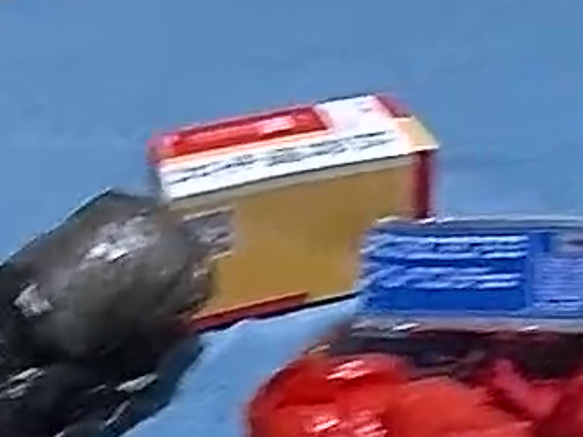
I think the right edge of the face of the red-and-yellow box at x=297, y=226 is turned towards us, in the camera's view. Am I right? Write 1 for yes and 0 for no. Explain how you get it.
Normal (right, down, forward): [0.21, 0.42, -0.88]
Result: 0
